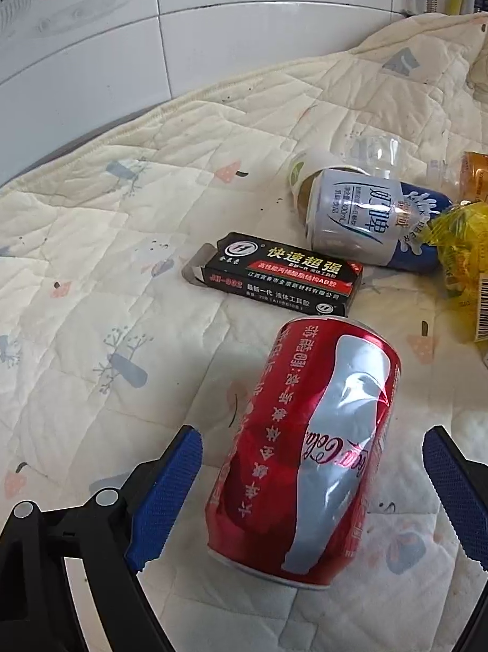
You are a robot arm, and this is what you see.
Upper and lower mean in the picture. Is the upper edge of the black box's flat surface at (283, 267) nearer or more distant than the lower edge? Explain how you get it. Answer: Normal (right, down, forward): x=-0.16, y=-0.62, z=-0.77
Result: more distant
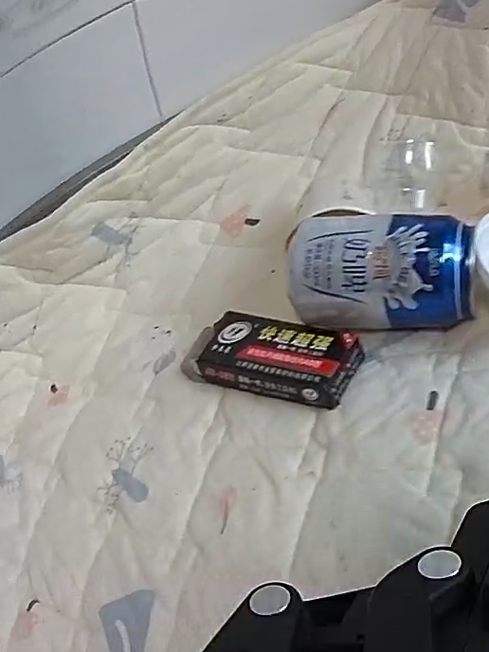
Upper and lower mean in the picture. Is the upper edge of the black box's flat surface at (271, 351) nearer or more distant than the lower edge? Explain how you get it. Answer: Normal (right, down, forward): x=-0.39, y=-0.73, z=-0.56
Result: more distant
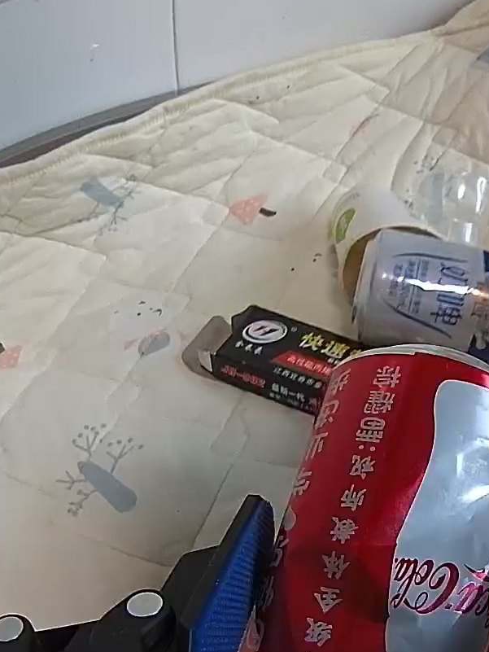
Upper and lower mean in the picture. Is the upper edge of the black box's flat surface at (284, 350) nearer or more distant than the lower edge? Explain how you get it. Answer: Normal (right, down, forward): x=-0.12, y=-0.74, z=-0.66
Result: more distant
